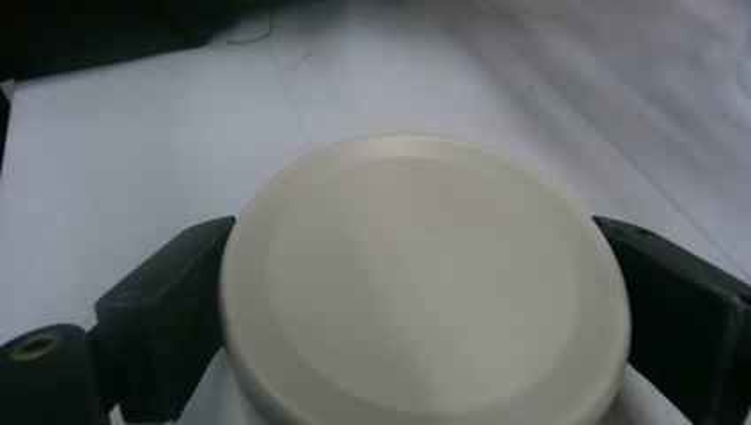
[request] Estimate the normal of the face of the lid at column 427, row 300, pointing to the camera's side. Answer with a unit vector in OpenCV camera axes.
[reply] [0.02, -0.59, -0.80]
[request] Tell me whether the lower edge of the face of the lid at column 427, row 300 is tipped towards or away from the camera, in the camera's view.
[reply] Towards
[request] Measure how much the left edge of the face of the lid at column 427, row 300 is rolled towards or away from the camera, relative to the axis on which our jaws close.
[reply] 0 degrees
